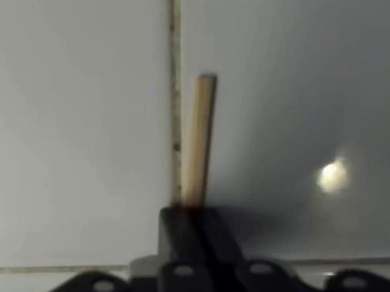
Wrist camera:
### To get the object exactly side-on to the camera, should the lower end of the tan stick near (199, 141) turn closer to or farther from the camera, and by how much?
turn it closer to the camera by 18°

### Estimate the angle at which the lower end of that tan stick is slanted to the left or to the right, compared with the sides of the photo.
left by 6°

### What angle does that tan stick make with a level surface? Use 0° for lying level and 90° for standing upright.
0°

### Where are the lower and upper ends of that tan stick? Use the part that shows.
(192, 207) and (206, 74)

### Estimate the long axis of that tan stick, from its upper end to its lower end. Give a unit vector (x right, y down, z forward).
(-0.09, 0.94, 0.32)

